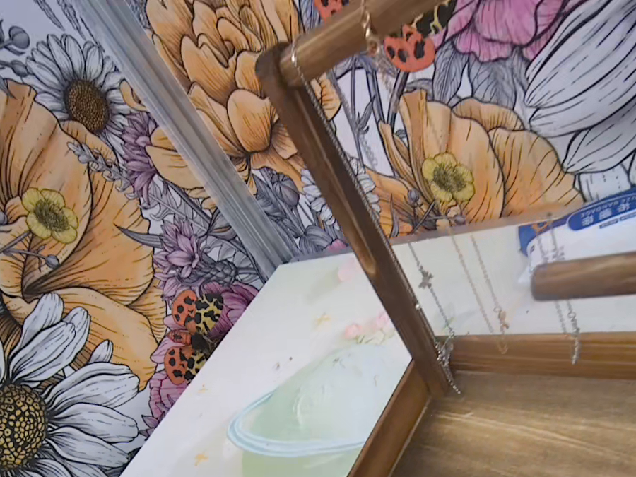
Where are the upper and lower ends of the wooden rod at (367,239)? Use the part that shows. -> (268,49) and (446,393)
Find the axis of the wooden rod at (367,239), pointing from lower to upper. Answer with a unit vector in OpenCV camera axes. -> x=-0.53, y=-0.79, z=-0.32
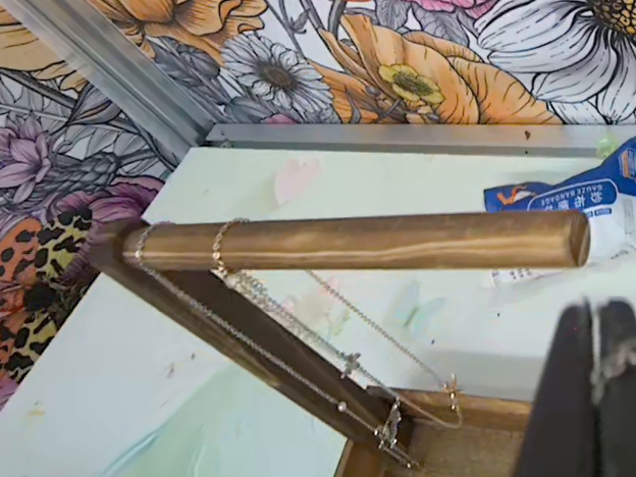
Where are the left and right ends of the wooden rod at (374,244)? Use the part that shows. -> (119,249) and (588,239)
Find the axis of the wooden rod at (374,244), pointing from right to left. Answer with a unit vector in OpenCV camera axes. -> x=-0.72, y=-0.03, z=0.69
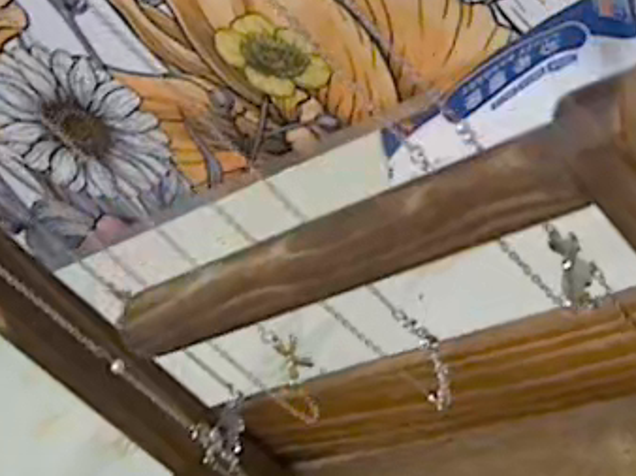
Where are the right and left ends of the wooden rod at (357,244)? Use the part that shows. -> (578,161) and (122,333)
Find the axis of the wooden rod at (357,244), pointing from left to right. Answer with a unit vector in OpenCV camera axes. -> x=0.67, y=-0.24, z=-0.71
